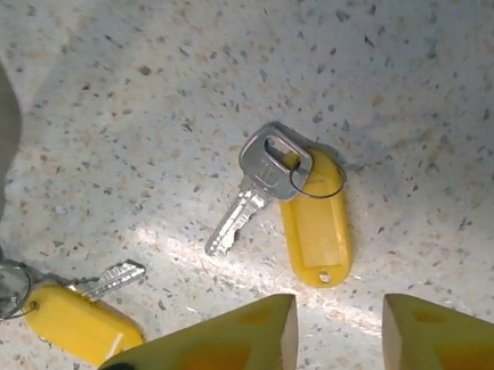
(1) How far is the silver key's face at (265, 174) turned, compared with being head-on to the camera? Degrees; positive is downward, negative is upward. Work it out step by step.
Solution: Normal (right, down, forward): (-0.43, 0.19, -0.88)
Result: 11
